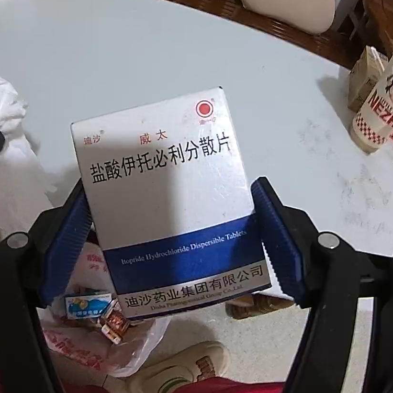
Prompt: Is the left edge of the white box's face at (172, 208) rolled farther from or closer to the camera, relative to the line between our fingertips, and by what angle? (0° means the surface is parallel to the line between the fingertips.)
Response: closer by 1 degree

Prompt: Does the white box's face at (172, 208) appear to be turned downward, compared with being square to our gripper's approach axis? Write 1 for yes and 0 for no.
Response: 0

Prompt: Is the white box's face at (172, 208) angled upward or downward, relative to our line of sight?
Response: down

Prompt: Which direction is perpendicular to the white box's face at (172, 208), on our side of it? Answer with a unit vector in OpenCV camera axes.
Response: (0.10, 0.11, -0.99)

